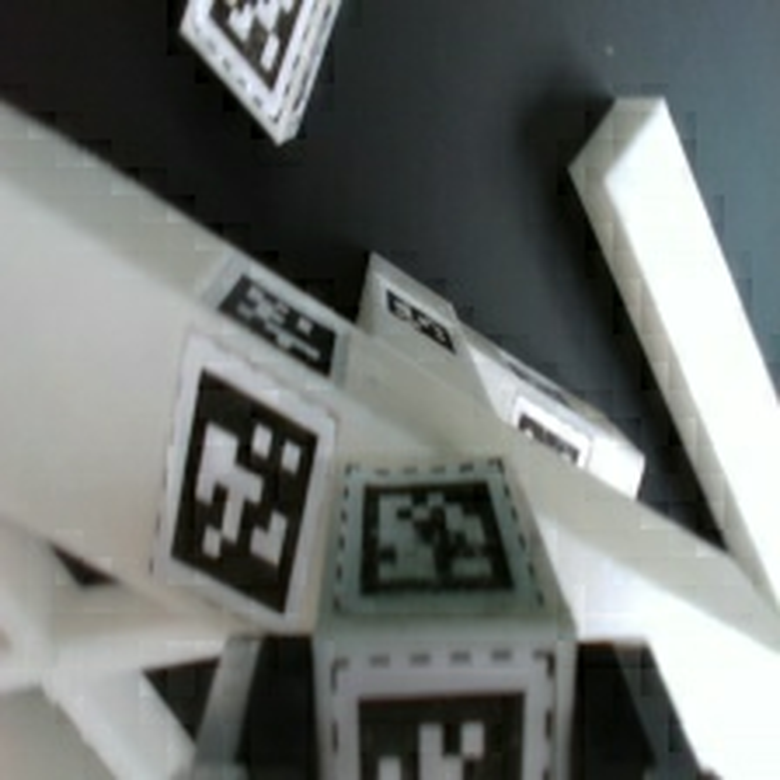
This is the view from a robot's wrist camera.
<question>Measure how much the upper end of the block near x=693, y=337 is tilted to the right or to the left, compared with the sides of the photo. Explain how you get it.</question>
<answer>Ends: upper x=616, y=104; lower x=777, y=595
Result: left by 18 degrees</answer>
